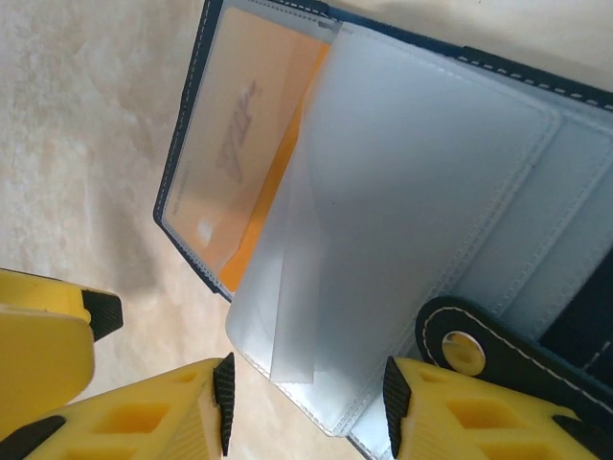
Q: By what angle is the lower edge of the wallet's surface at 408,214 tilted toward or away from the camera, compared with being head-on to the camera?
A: Away by 1 degree.
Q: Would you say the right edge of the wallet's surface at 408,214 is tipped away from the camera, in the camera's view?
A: No.
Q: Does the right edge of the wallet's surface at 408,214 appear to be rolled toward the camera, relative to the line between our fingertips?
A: Yes.
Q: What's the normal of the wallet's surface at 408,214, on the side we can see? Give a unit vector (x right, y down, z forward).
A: x=-0.56, y=0.05, z=-0.82
